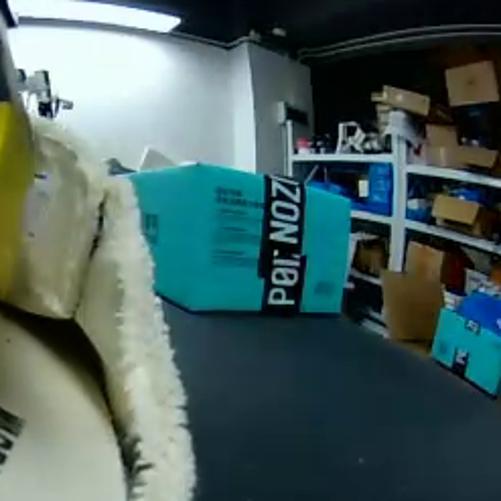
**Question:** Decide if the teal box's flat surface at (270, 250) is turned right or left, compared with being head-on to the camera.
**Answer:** Right

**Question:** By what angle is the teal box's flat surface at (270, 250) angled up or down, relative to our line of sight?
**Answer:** 10 deg down

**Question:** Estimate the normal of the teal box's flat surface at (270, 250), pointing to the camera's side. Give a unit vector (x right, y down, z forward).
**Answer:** x=0.59, y=0.13, z=-0.80

